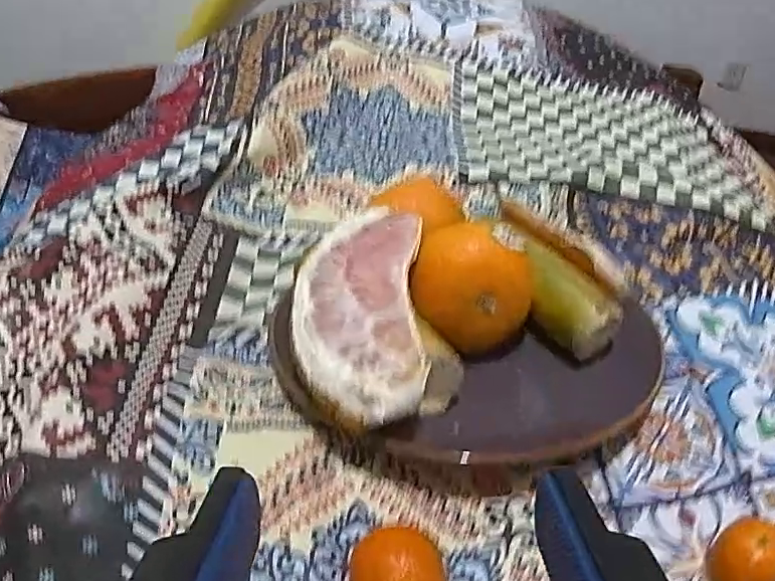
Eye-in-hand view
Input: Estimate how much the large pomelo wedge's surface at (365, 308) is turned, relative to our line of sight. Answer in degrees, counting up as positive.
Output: 43
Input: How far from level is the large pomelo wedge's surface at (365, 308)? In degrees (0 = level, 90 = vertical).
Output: 6°
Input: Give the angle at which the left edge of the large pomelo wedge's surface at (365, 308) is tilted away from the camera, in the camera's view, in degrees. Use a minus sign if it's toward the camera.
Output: 2
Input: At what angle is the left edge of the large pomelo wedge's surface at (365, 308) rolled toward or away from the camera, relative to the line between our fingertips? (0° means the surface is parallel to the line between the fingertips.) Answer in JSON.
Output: {"direction": "none", "degrees": 0}
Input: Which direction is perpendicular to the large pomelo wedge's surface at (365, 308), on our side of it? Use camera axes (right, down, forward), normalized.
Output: (0.01, -0.70, -0.71)
